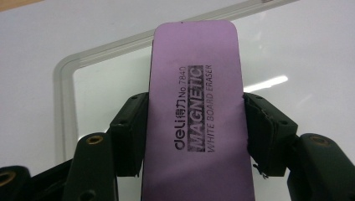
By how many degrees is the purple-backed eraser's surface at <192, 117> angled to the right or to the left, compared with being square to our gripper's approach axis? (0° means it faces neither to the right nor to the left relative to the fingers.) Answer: 5° to the left
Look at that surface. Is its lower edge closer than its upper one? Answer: yes
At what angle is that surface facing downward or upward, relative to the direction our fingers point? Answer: 36° upward
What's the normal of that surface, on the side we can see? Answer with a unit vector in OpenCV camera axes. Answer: x=-0.07, y=-0.32, z=-0.95
